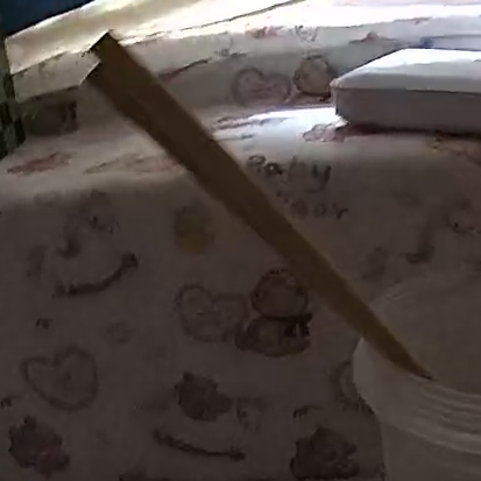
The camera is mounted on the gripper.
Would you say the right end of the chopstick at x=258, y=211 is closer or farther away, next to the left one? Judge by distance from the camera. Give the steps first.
Ends: right x=422, y=381; left x=90, y=49
Axis, left to right (right, down, forward): (0.69, 0.68, 0.25)
Result: farther away
